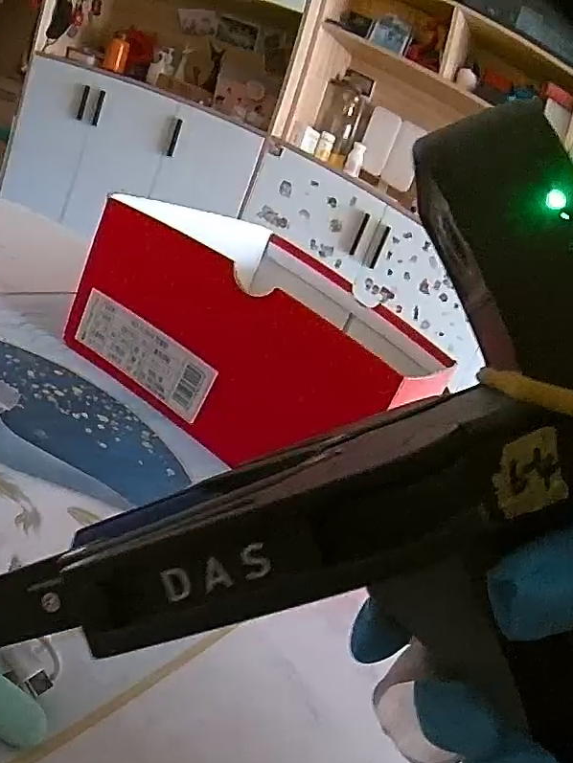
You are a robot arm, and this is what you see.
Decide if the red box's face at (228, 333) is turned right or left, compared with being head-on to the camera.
left
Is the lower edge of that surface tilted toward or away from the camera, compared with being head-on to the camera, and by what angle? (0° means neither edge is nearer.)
3° away from the camera
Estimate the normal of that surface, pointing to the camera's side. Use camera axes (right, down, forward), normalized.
x=-0.34, y=0.09, z=-0.94
